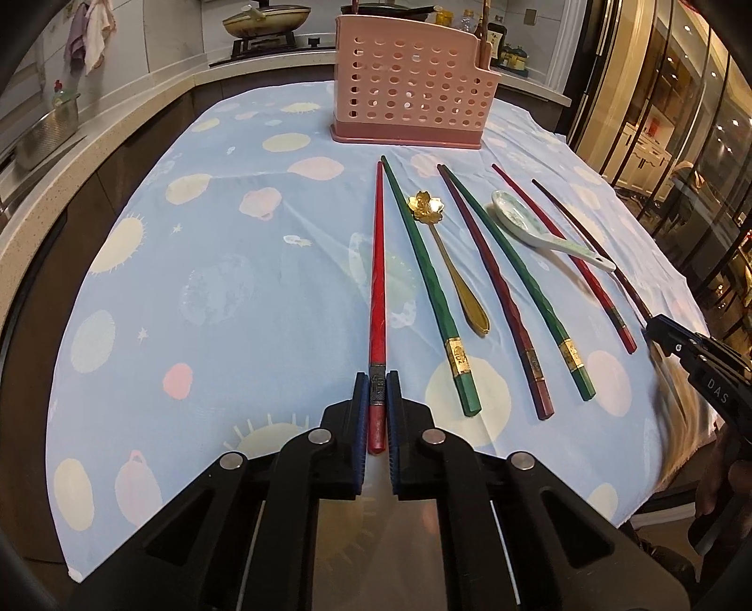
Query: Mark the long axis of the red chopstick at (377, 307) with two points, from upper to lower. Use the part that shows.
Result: (379, 160) and (376, 454)
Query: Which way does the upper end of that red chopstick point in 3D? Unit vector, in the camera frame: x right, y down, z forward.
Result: x=0.01, y=-0.80, z=0.60
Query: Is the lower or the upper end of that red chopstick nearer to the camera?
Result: The lower end.
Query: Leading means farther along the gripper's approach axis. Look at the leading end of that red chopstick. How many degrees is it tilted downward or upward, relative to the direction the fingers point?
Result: Upward by 38 degrees.
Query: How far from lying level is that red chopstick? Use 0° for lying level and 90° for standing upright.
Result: 2 degrees.
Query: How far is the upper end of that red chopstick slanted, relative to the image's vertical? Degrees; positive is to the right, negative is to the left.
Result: 1
